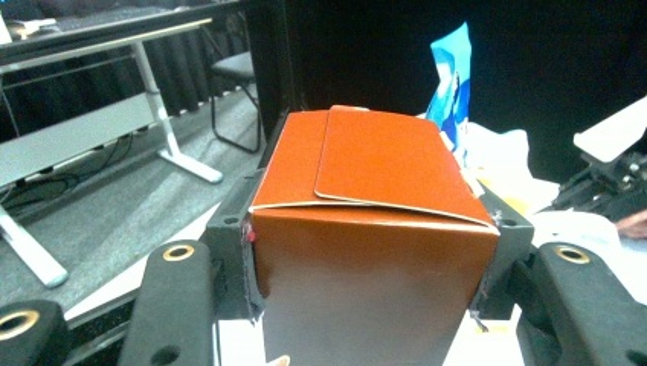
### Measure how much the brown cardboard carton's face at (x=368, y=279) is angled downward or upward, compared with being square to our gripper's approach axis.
Down by 10°.

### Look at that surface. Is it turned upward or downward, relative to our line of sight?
Down.

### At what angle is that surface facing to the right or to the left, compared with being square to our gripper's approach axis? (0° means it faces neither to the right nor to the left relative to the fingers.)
Left by 3°.

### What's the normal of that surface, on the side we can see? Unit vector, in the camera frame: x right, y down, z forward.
(-0.04, 0.46, -0.88)

